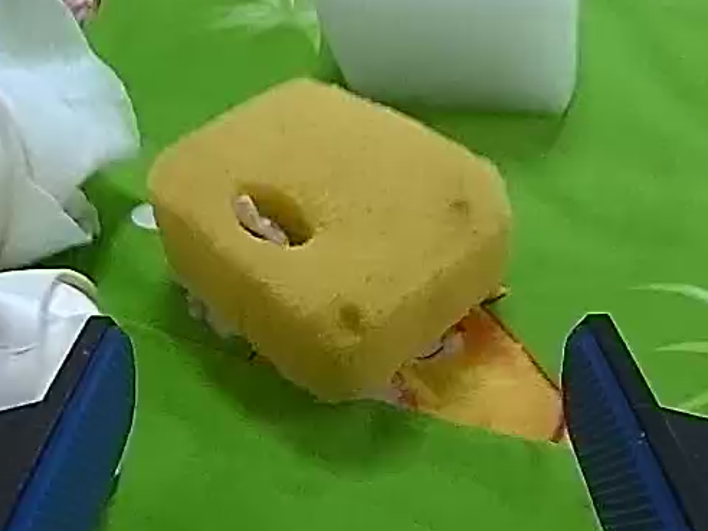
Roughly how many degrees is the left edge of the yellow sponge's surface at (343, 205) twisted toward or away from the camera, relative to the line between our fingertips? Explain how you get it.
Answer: Normal (right, down, forward): (-0.09, -0.65, -0.76)
Line between the fingertips: (1.00, 0.00, 0.01)
Result: away by 6 degrees
